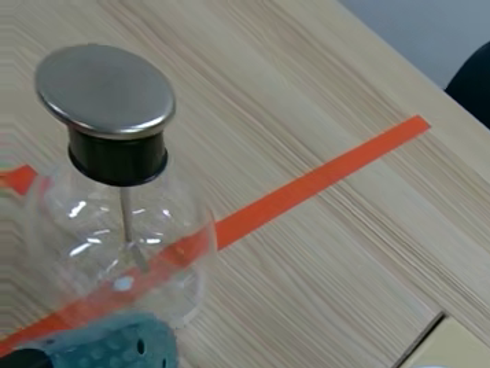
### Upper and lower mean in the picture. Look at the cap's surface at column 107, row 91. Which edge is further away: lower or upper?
the upper edge

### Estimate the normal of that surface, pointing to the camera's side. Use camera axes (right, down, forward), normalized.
[0.12, -0.66, -0.74]

